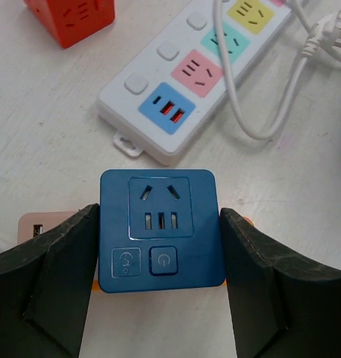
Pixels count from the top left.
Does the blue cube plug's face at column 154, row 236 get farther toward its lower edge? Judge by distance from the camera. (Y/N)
N
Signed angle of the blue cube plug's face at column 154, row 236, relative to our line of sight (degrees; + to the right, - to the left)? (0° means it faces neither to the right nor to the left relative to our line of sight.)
3
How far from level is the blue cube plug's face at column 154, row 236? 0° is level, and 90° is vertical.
7°
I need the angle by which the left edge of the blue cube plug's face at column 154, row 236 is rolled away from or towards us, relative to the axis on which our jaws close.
7° towards us
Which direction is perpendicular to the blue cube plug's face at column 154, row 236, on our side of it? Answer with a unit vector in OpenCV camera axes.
(0.11, -0.36, -0.93)
